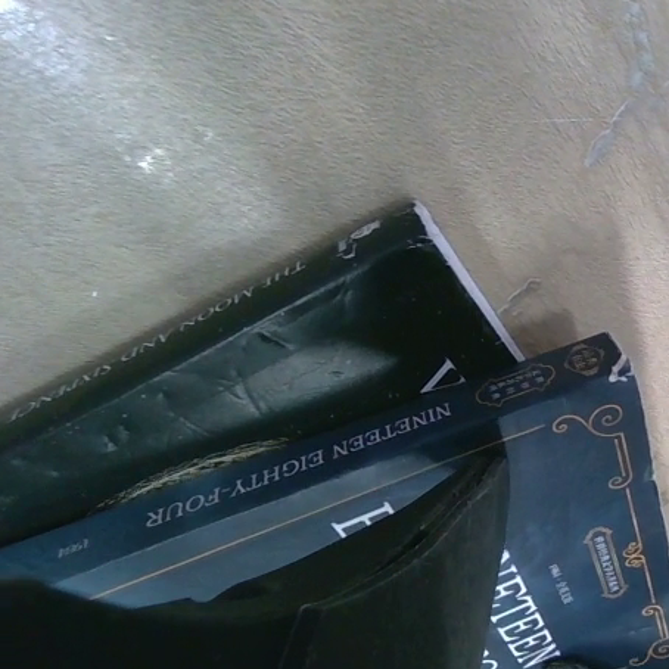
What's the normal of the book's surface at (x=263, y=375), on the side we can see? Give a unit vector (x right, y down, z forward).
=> (0.00, 0.55, -0.83)
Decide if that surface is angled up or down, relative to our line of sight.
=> Down.
